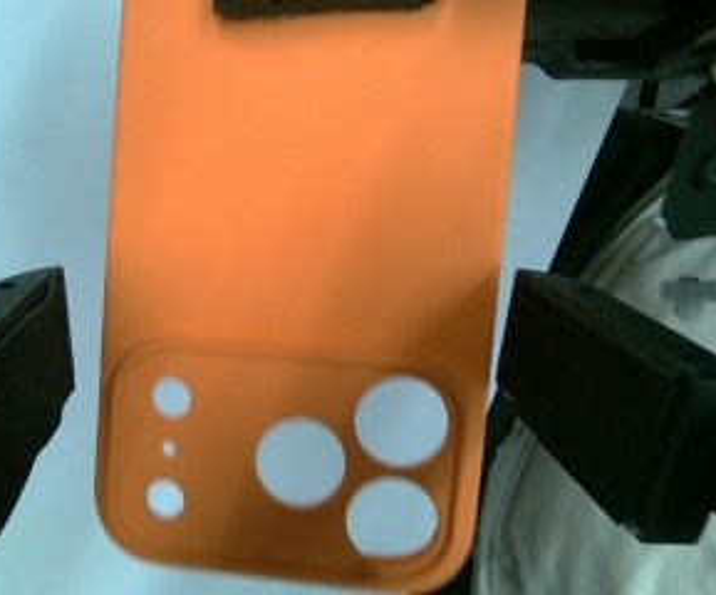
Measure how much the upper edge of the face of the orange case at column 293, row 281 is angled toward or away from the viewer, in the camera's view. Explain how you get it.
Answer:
Normal (right, down, forward): x=0.11, y=0.05, z=-0.99
Result: 1 degree toward
